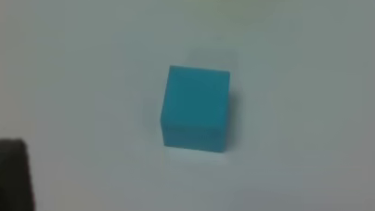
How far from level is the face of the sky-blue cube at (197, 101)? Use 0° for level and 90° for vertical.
5 degrees.
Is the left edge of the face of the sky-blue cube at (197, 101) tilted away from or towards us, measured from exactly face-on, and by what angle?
4 degrees away from us.
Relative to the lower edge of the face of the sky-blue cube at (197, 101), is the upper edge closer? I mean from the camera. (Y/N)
N
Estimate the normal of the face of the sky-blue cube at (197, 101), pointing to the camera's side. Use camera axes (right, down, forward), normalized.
[-0.07, -0.42, -0.90]
